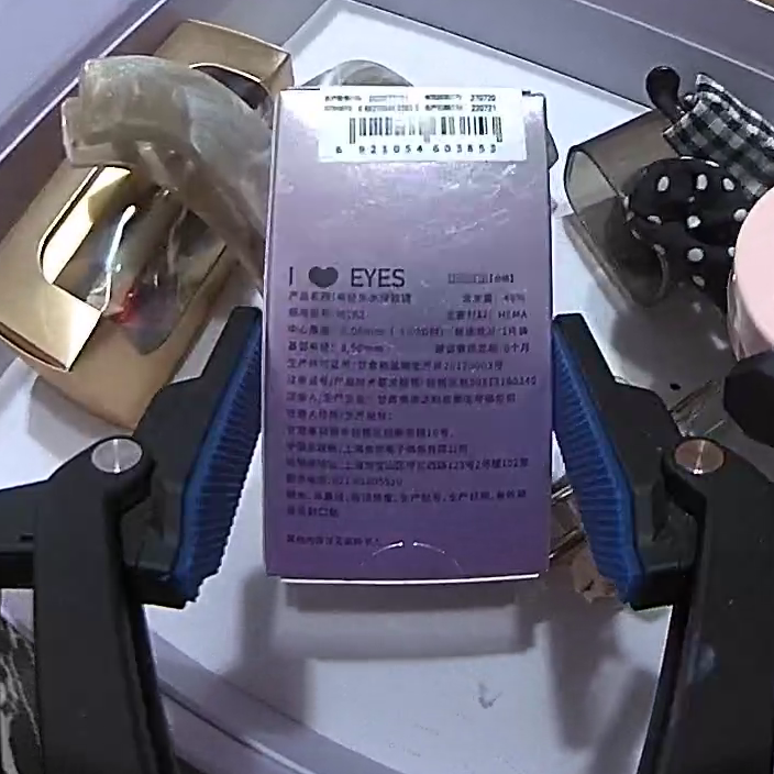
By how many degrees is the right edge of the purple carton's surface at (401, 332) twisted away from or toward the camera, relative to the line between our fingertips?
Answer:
2° away
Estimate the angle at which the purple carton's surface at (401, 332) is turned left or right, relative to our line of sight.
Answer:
3° right
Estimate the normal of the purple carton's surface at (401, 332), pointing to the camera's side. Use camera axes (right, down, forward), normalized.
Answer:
x=0.03, y=0.05, z=-1.00
